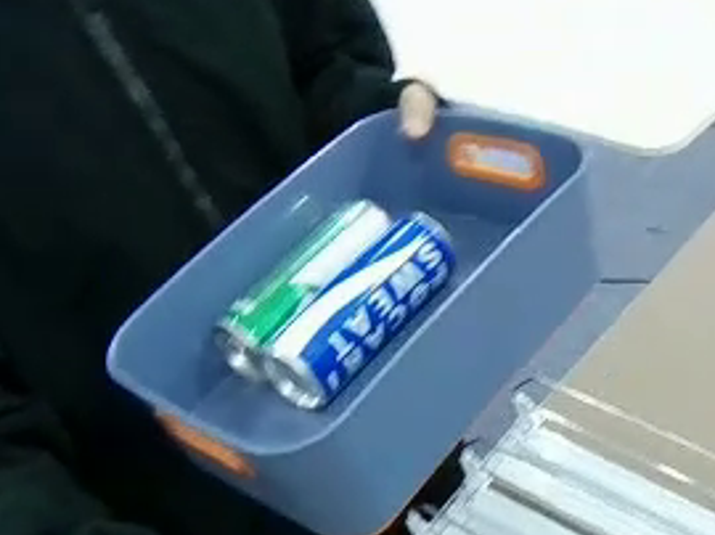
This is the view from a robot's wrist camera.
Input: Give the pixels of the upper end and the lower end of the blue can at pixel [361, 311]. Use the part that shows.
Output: [443, 229] and [282, 396]
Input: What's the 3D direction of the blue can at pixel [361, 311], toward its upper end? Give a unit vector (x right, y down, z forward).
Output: x=0.63, y=-0.63, z=0.45
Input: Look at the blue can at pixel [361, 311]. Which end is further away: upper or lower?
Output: the upper end
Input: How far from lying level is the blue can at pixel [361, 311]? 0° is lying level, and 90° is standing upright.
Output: 0°
